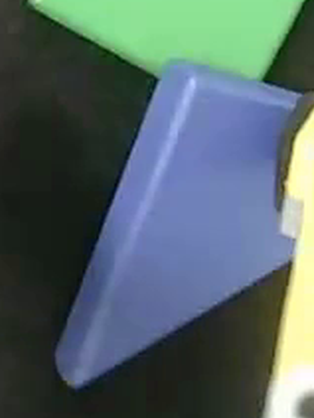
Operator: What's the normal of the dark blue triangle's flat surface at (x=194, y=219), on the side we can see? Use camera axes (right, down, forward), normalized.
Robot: x=0.29, y=0.40, z=-0.87
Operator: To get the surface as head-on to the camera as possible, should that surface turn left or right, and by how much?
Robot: Turn it 21 deg left.
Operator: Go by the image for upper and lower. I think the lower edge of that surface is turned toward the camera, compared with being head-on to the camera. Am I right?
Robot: No.
